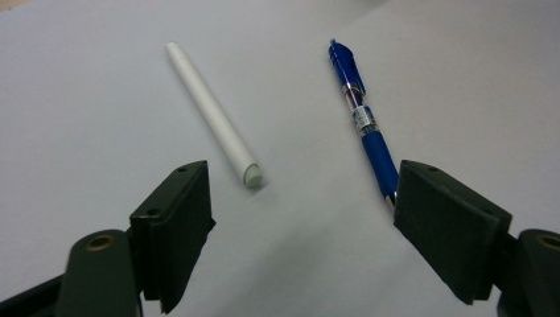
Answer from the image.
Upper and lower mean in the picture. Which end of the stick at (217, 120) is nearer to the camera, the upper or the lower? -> The lower end.
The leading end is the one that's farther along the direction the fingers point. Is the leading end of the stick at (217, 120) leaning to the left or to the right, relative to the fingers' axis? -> To the left.
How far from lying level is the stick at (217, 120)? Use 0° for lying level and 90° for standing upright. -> 1 degree.
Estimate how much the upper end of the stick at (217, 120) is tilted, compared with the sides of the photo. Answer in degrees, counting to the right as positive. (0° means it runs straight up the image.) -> -32
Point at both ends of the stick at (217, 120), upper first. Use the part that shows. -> (168, 42) and (259, 188)
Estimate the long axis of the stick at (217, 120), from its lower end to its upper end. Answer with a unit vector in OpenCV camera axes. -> [-0.50, -0.69, 0.53]
